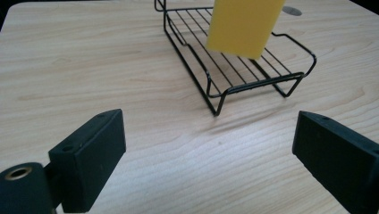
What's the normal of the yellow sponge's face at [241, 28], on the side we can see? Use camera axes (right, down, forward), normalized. (-0.15, 0.72, -0.68)
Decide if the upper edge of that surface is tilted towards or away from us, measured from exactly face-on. towards us
